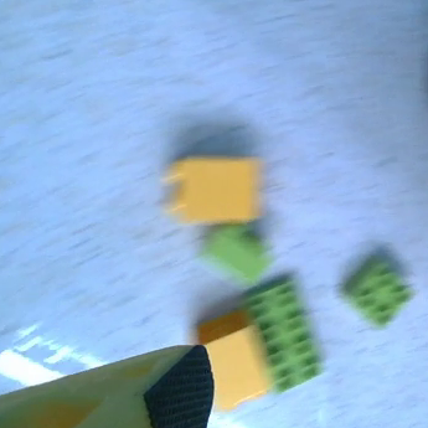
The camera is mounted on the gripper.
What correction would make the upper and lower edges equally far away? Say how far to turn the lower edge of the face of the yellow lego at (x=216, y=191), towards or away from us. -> Turn it 6° towards us
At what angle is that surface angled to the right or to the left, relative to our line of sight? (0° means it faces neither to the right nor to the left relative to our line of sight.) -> 4° to the right
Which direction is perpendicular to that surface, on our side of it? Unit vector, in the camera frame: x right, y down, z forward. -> x=0.06, y=0.15, z=-0.99
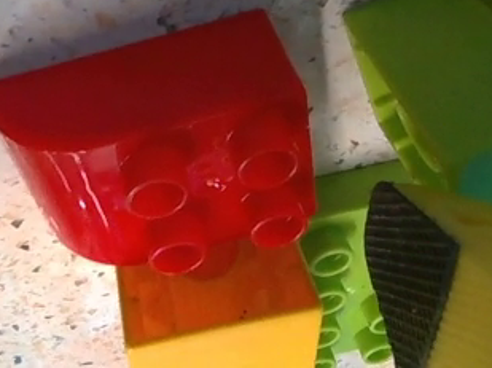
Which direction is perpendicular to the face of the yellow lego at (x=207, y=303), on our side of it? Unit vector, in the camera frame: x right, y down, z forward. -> x=0.11, y=-0.41, z=-0.90
